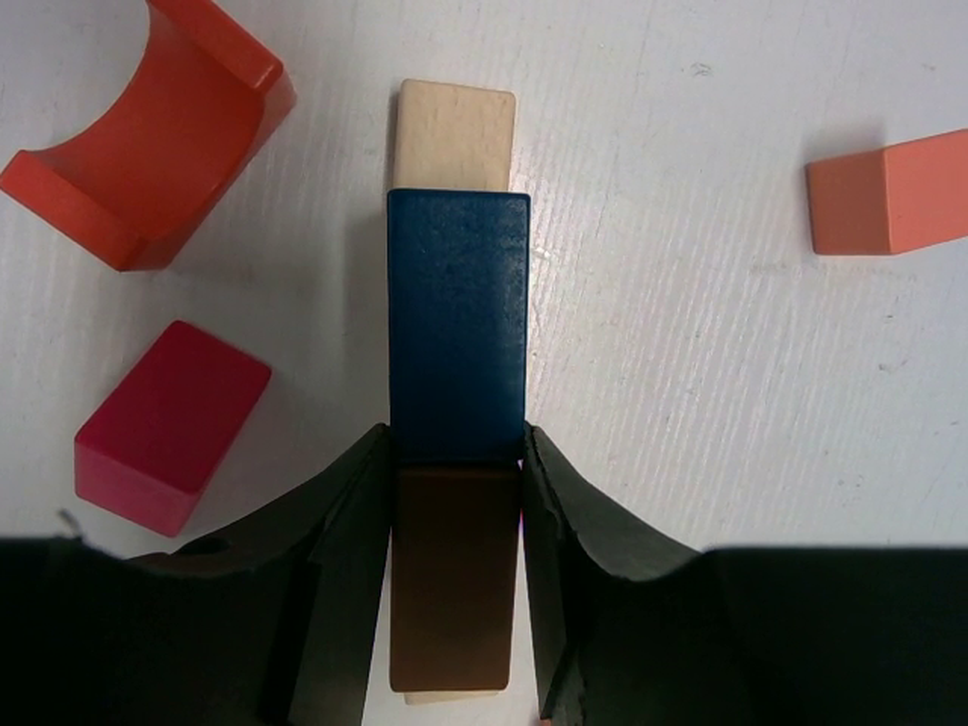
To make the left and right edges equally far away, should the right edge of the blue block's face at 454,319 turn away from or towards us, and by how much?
Turn it towards us by 4 degrees.
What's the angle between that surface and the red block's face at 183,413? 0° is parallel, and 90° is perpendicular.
48 degrees.
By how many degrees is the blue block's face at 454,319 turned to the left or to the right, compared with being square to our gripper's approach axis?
To the right by 9 degrees.
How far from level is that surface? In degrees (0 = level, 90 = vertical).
4 degrees.
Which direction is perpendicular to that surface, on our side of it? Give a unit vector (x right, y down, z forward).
[0.12, 0.20, -0.97]
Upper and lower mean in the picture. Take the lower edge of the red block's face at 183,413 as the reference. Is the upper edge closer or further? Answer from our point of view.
Further.
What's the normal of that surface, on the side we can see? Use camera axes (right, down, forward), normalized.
[0.49, -0.49, -0.72]
